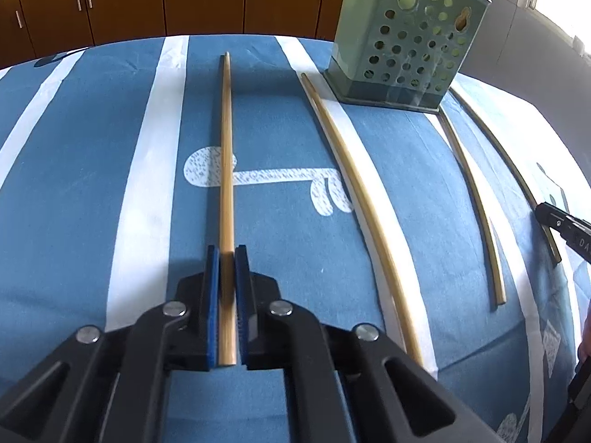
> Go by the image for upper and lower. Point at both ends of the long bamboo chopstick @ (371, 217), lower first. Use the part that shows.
(415, 366) and (299, 75)
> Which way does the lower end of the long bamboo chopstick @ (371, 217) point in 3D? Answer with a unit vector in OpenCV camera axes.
(0.23, 0.85, -0.47)
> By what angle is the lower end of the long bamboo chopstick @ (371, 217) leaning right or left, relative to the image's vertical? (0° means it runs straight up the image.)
Right by 22°
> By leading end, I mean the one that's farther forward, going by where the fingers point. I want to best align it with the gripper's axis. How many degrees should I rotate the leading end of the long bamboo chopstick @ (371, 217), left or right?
Turn it right by 6°
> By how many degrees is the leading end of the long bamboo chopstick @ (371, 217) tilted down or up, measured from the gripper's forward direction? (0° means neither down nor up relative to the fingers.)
Up by 36°
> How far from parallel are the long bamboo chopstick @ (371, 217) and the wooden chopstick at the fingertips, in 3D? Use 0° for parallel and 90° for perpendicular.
5°
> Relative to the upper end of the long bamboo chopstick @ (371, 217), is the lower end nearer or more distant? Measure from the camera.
Nearer
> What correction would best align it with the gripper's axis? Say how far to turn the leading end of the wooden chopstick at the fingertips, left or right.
0°
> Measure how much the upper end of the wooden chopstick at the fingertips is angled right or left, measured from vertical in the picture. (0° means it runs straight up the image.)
0°
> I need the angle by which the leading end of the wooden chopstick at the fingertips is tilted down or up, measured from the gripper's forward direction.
Up by 35°
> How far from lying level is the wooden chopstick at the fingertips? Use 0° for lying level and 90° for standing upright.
1°
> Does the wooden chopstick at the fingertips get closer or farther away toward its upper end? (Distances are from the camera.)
Farther away
